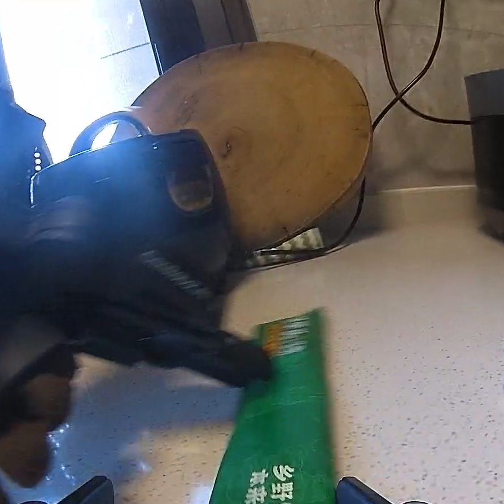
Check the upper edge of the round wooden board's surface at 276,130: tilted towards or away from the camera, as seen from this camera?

away

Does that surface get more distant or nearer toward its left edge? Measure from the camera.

more distant

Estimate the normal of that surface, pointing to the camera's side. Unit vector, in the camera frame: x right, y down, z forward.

x=-0.29, y=-0.08, z=-0.96

